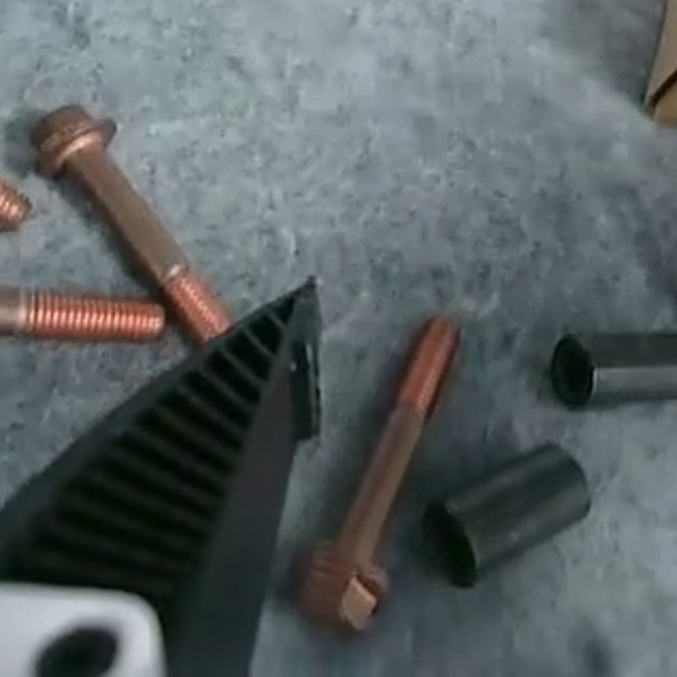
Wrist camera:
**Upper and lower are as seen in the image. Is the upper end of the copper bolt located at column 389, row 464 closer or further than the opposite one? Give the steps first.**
Ends: upper column 445, row 318; lower column 327, row 626
Axis, lower to upper (right, down, forward): (0.36, -0.73, 0.59)
Result: Further.

